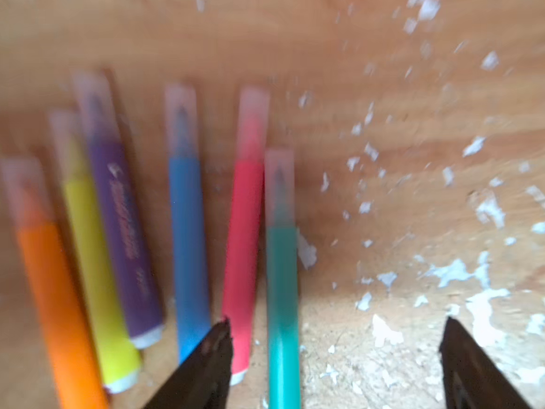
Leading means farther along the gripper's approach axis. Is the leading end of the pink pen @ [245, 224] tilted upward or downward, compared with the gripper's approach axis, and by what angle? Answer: 55 deg upward
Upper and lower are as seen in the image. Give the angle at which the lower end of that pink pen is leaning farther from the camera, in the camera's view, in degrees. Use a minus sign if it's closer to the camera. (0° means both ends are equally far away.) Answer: 4
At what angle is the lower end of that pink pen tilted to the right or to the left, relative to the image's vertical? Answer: 4 deg to the left
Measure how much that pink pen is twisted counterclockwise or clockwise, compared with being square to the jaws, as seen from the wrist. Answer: 3 deg clockwise
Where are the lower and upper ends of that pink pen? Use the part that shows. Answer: [234, 384] and [254, 87]
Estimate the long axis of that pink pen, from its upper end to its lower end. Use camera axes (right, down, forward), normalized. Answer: [-0.05, 1.00, 0.00]
